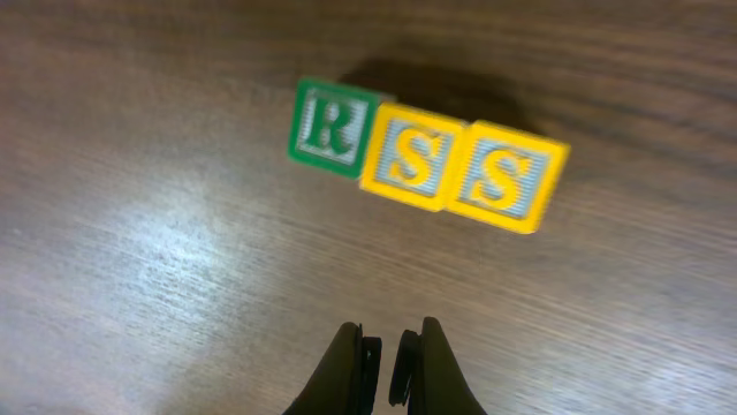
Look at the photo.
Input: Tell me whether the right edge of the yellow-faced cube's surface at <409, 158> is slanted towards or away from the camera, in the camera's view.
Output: Towards.
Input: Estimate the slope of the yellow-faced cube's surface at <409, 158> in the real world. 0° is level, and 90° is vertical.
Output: 1 degree.
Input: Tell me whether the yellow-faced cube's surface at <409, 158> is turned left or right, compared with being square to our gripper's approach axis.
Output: Left.
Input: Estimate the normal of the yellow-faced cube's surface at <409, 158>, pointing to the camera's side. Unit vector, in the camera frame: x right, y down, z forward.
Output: (-0.29, 0.24, -0.93)
